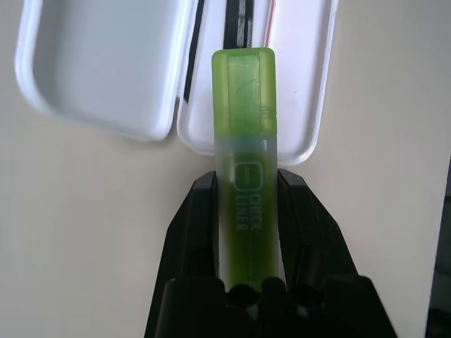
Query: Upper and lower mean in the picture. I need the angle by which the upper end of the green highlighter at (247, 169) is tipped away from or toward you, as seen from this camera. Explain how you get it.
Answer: Ends: upper (241, 48); lower (253, 291)
Axis, lower to upper (right, down, forward): [-0.05, -1.00, -0.07]
Result: 5 degrees toward
